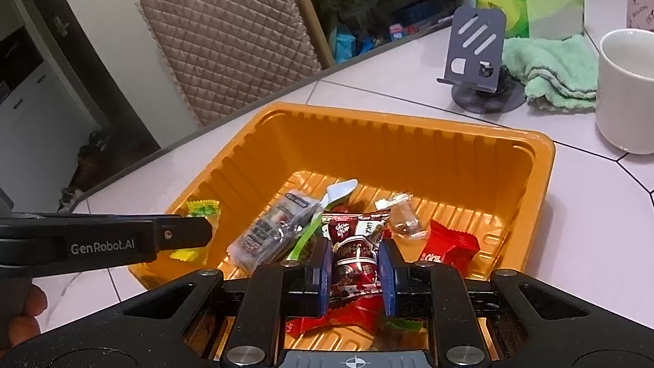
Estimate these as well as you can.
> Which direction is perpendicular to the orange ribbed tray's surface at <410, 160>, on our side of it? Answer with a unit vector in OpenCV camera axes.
[-0.61, 0.54, -0.58]
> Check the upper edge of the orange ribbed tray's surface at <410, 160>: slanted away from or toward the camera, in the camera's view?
toward the camera
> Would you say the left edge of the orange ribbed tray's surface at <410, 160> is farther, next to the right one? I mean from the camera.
yes
